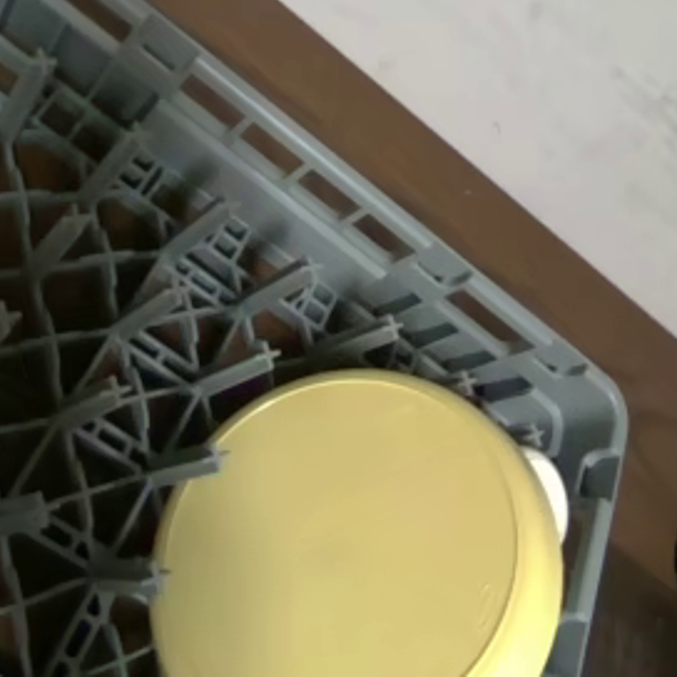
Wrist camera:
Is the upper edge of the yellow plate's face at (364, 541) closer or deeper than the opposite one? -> Deeper
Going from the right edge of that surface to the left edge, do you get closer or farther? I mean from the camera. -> Farther
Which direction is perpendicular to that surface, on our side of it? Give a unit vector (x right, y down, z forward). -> x=-0.24, y=-0.56, z=-0.79
